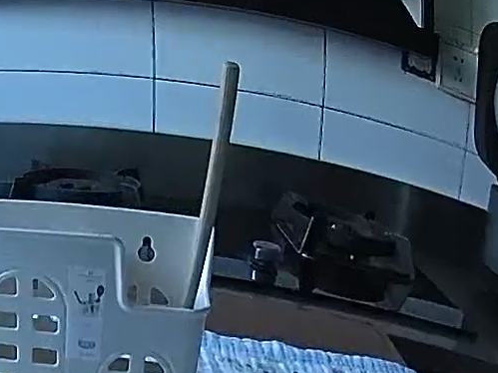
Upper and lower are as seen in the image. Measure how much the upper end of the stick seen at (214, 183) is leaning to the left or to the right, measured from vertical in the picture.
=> right by 10°
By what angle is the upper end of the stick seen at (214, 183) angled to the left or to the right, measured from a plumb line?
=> right by 6°
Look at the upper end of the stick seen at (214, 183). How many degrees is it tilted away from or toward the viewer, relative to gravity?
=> toward by 24°
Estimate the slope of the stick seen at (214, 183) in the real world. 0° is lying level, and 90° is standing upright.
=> 66°
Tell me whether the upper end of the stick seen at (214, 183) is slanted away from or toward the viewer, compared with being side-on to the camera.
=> toward
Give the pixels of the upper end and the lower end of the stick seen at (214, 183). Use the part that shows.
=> (232, 61) and (187, 305)
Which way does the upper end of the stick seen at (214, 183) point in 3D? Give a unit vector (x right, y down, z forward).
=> x=0.24, y=-0.82, z=-0.53
